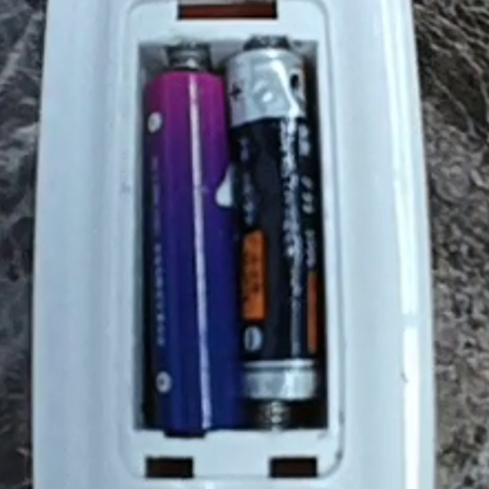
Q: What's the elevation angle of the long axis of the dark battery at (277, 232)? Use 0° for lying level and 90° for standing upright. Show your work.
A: Ends: upper (268, 38); lower (284, 426)
Axis, lower to upper (right, down, forward): x=-0.04, y=-0.99, z=0.13
Up: x=-0.19, y=-0.23, z=-0.95
Result: 6 degrees
